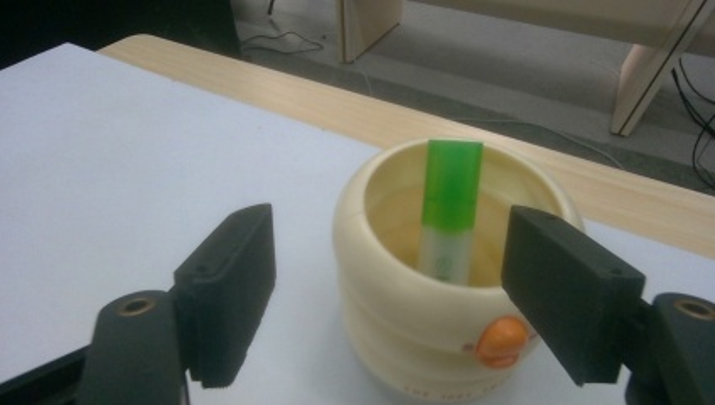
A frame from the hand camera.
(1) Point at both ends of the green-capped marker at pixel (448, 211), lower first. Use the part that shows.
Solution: (440, 281) and (456, 140)
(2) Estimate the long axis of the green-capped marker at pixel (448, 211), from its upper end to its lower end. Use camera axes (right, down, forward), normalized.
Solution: x=-0.05, y=0.97, z=0.22
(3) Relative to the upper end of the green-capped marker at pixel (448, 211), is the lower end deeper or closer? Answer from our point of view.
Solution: Deeper
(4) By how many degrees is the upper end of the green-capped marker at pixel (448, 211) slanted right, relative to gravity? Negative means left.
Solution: -11
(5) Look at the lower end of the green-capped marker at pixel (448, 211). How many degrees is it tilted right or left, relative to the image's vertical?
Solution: Left by 6°
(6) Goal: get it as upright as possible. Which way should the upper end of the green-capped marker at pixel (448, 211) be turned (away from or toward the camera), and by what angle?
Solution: Turn it toward the camera by 36°
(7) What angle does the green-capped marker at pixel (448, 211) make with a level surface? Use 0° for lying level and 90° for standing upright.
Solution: 53°
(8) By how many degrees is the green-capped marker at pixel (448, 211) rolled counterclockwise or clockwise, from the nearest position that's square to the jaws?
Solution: Clockwise by 3°
